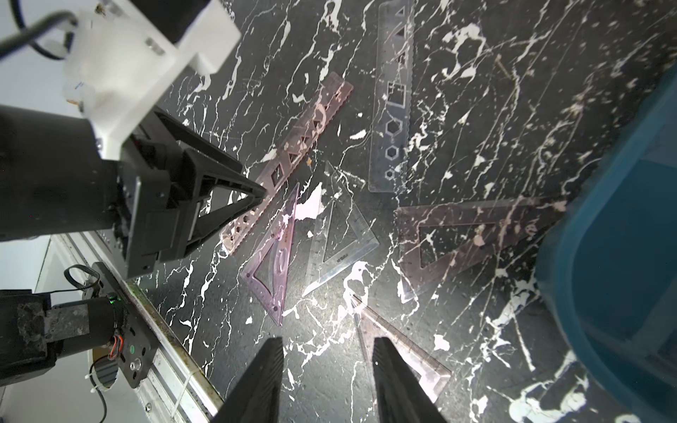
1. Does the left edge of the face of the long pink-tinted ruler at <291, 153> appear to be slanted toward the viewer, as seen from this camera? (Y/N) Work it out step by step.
Normal (right, down, forward): x=-0.39, y=-0.11, z=-0.91
Result: N
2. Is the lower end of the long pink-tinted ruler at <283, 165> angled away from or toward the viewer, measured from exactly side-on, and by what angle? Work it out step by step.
Ends: lower <227, 252>; upper <342, 75>
Axis, upper to lower (right, down, forward): x=-0.61, y=0.77, z=0.17
Result: away by 11°
